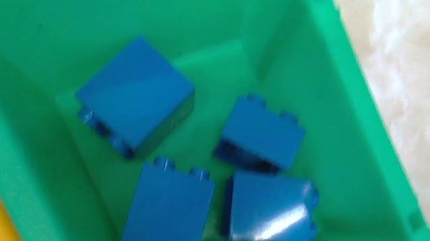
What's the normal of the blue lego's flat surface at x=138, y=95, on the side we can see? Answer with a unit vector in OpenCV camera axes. x=0.09, y=-0.22, z=-0.97
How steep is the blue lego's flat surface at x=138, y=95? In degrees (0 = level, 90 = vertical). 3°
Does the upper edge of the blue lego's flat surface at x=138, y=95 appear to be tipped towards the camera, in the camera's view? no
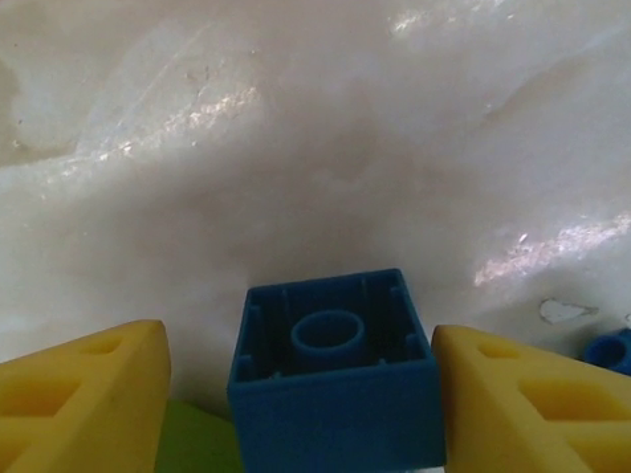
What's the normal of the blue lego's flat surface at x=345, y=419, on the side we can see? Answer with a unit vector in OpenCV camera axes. x=0.02, y=0.34, z=-0.94
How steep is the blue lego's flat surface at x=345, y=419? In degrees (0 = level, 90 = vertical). 2°
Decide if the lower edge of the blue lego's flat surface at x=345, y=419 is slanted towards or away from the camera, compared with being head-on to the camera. away
